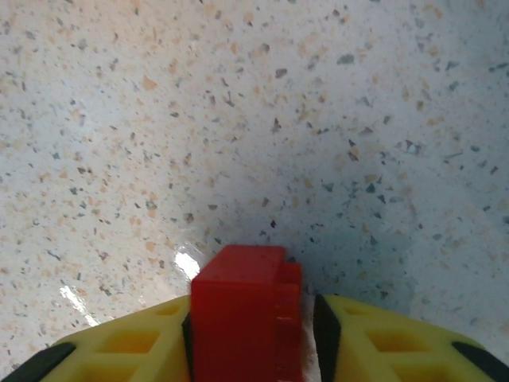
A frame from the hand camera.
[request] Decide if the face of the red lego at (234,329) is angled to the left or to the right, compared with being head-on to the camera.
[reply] to the left
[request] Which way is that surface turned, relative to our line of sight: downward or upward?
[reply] downward
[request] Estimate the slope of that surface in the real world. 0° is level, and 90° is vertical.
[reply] 7°
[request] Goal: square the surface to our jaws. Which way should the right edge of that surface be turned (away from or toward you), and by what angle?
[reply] turn it away from me by 5°
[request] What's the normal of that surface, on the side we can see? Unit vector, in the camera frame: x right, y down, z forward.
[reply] x=-0.10, y=0.10, z=-0.99
